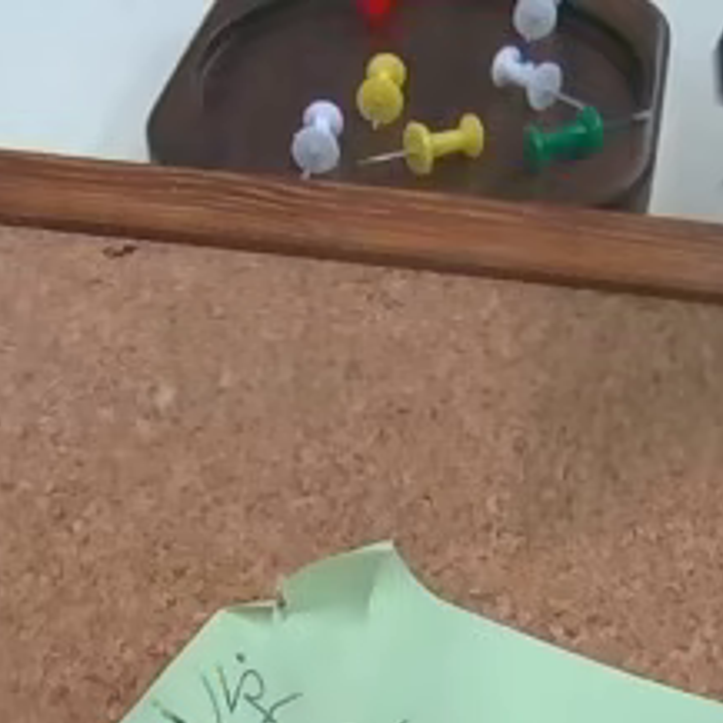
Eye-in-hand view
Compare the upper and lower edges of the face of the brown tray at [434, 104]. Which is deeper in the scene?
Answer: The upper edge
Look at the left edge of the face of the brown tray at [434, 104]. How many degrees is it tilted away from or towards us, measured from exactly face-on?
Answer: 1° away from us
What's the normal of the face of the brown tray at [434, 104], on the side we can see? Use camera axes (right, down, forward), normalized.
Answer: (-0.04, -0.81, -0.58)
